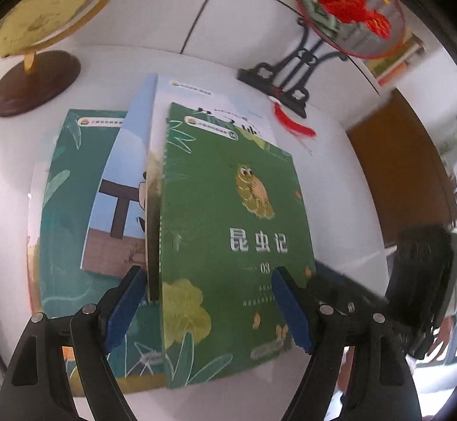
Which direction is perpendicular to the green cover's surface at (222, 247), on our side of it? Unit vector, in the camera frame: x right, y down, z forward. x=0.56, y=-0.33, z=-0.76
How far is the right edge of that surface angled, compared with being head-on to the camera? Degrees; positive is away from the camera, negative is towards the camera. 33
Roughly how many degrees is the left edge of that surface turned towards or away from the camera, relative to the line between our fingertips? towards by 27°
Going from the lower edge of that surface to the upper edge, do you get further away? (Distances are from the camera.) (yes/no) yes
